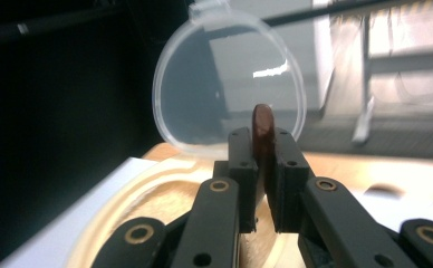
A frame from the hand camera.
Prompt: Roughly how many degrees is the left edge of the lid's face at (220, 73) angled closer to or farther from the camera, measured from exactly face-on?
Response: farther from the camera by 35°

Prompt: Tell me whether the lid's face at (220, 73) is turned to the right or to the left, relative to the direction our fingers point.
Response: to the left

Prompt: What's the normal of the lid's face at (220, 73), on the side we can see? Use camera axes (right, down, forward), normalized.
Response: (-0.59, 0.24, -0.77)

